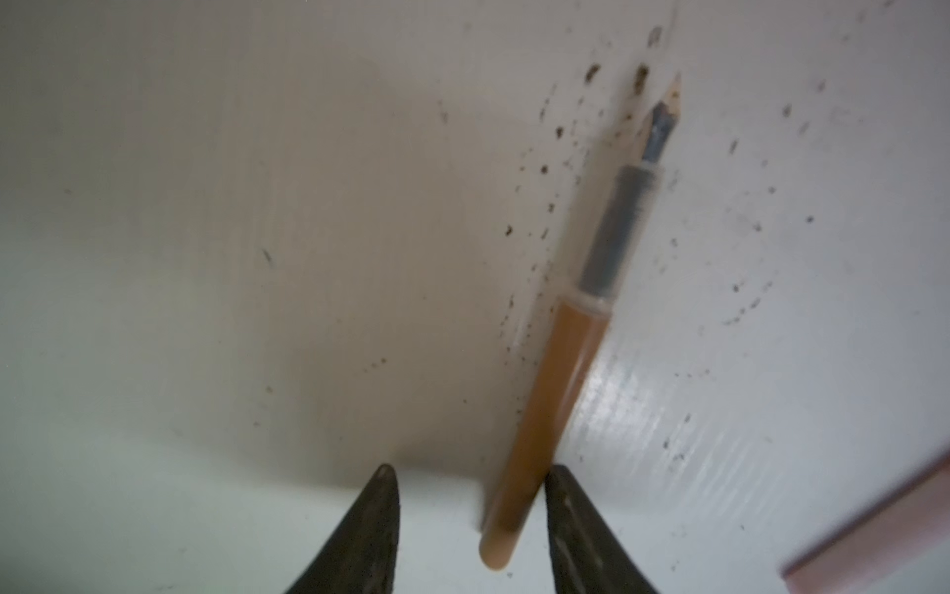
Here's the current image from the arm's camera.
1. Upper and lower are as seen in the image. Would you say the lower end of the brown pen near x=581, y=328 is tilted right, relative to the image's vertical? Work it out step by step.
Ends: lower x=489, y=567; upper x=677, y=75
Result: no
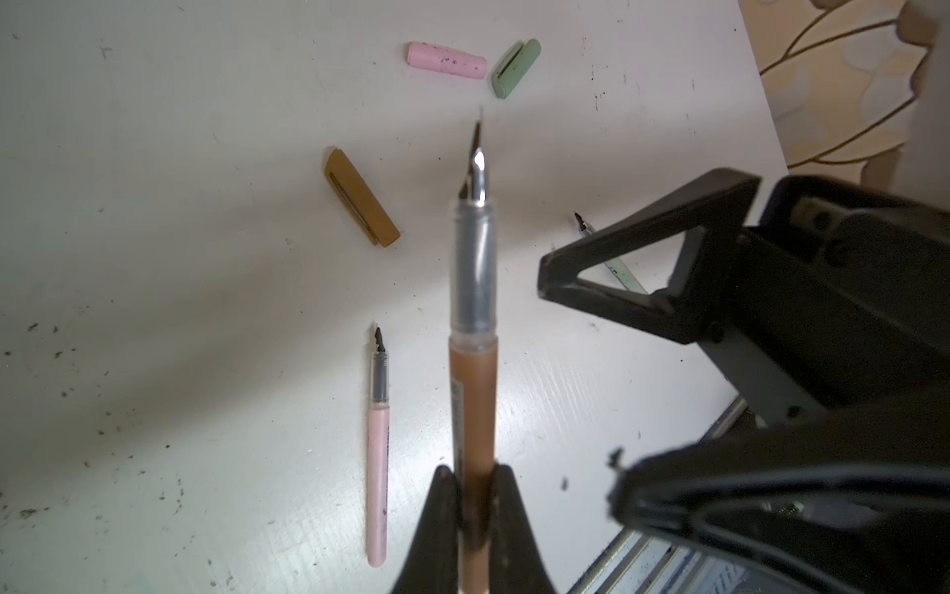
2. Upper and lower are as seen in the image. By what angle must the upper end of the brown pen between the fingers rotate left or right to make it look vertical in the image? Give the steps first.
Ends: upper x=473, y=121; lower x=474, y=593
Result: 0°
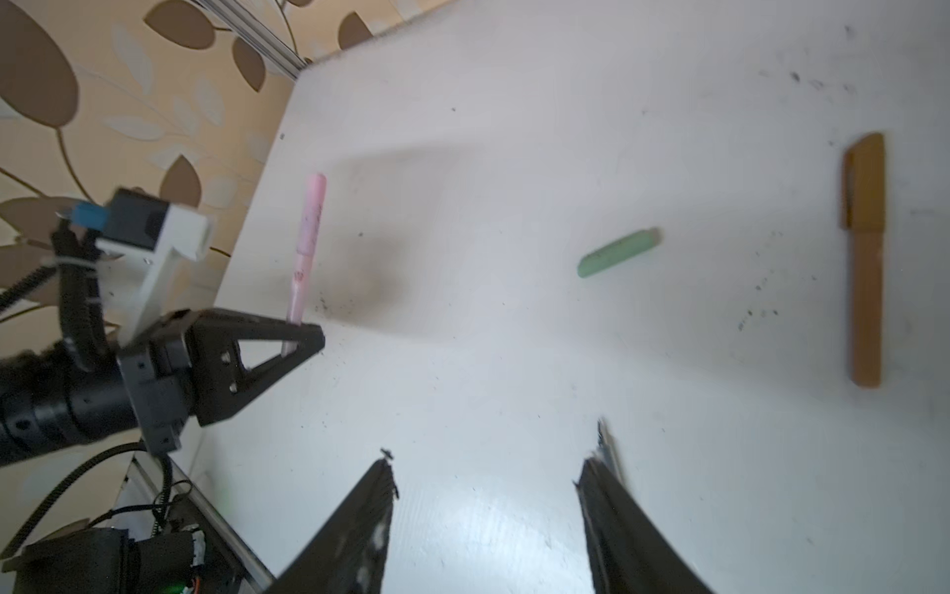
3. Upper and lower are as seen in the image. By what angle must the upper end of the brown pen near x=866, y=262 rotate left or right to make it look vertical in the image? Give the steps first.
Ends: upper x=865, y=135; lower x=867, y=387
Result: 0°
